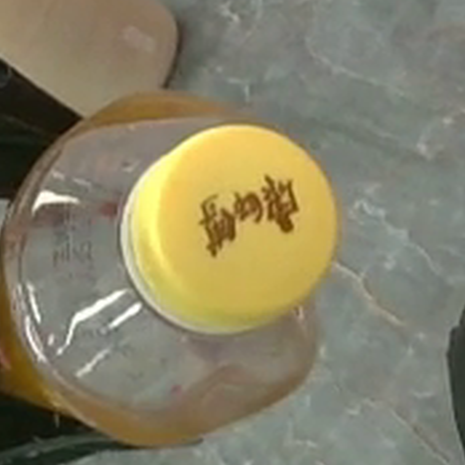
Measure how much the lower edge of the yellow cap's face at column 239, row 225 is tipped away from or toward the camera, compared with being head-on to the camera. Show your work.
Normal (right, down, forward): x=0.27, y=-0.11, z=-0.96
Result: 7° toward

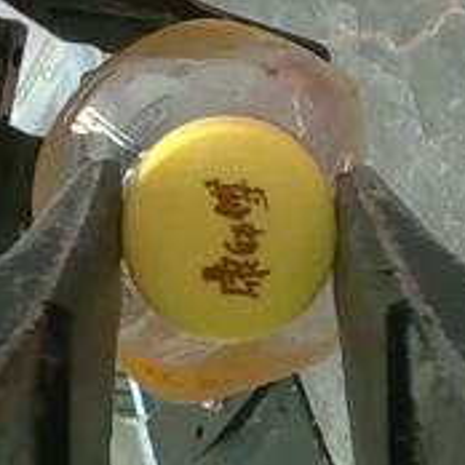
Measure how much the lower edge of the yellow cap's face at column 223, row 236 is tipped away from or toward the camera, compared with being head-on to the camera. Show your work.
Normal (right, down, forward): x=-0.01, y=0.13, z=-0.99
Result: 8° away

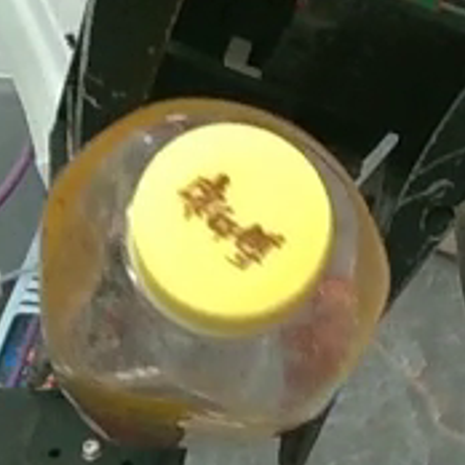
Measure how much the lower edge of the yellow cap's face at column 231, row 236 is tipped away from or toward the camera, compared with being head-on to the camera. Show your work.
Normal (right, down, forward): x=0.05, y=-0.16, z=-0.99
Result: 9° toward

